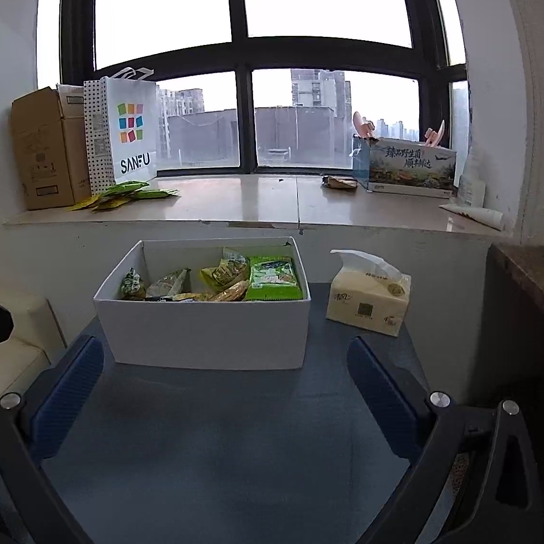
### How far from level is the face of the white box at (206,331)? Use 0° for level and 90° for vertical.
90°

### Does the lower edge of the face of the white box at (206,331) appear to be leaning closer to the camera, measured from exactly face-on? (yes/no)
No

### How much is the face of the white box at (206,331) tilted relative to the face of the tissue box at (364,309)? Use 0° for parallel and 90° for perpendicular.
30°

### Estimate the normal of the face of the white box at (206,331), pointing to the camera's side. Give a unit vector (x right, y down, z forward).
[0.06, 0.48, -0.88]

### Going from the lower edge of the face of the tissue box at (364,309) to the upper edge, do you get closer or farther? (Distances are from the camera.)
Closer

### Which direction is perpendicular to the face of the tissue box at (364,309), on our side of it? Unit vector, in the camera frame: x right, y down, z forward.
[-0.45, 0.42, -0.79]

